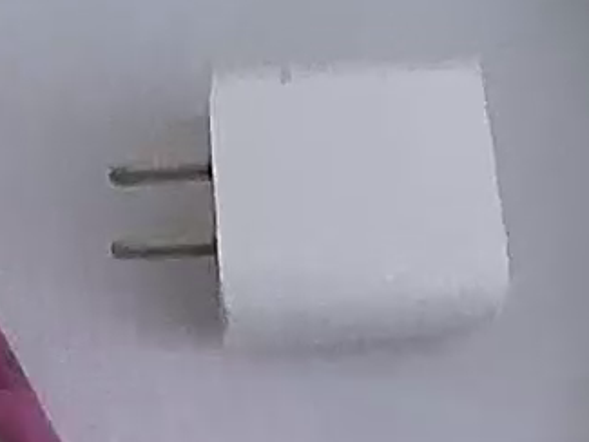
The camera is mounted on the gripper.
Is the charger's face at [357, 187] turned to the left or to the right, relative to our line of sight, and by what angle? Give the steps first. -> Normal (right, down, forward): x=0.05, y=-0.26, z=-0.96
Result: Right by 6°
